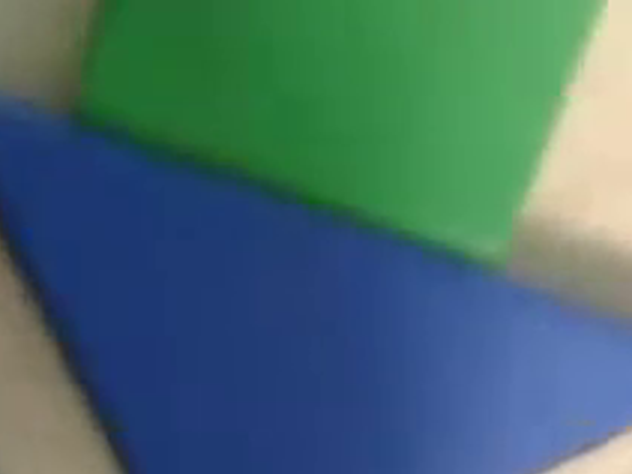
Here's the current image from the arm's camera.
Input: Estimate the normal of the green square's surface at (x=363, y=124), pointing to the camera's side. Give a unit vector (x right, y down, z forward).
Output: [0.13, 0.08, -0.99]
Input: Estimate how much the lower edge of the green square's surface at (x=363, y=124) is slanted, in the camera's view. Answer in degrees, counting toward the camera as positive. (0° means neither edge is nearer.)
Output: -1
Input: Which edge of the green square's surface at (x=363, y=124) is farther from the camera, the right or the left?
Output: Right
